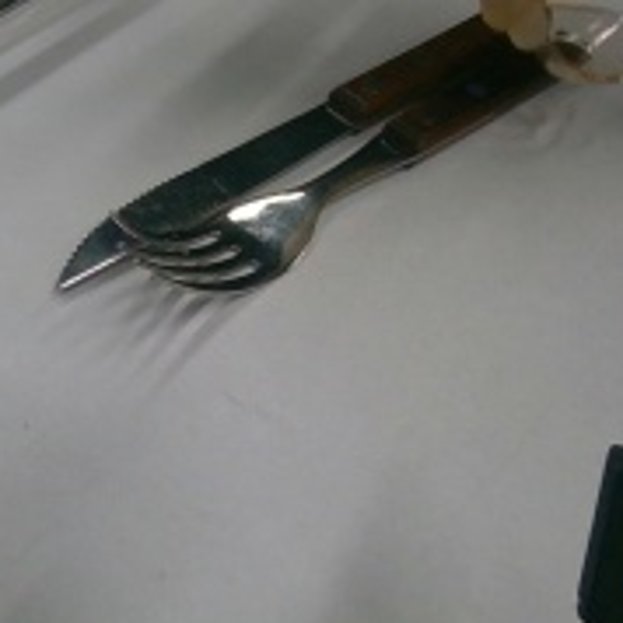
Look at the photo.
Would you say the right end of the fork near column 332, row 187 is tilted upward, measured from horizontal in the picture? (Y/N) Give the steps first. Ends: right column 539, row 54; left column 158, row 299
Result: Y
